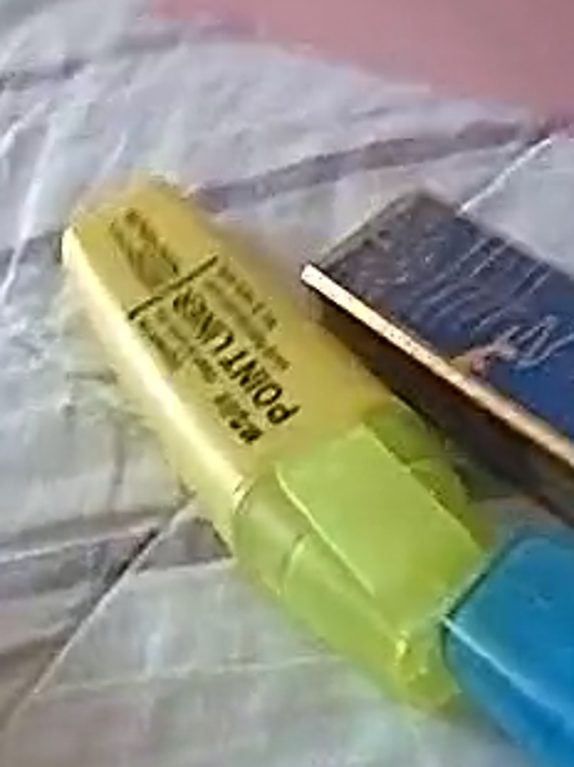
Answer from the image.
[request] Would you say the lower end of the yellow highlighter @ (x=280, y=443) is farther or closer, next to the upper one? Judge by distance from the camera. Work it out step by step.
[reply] Ends: lower (x=481, y=679); upper (x=96, y=197)
Axis, upper to lower (right, down, forward): (0.42, 0.46, -0.78)
Result: closer
